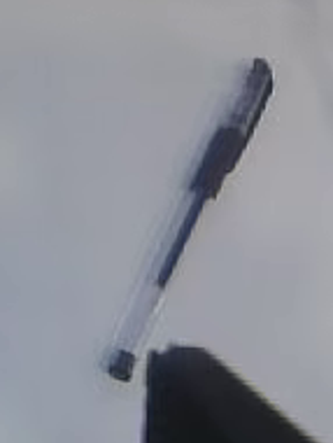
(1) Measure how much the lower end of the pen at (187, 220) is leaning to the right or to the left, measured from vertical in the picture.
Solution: 27 degrees left
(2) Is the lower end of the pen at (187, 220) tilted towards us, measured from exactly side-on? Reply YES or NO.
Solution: YES
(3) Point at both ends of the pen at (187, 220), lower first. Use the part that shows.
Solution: (108, 375) and (269, 62)
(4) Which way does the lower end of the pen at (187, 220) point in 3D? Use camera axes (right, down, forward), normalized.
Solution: x=-0.42, y=0.82, z=-0.40
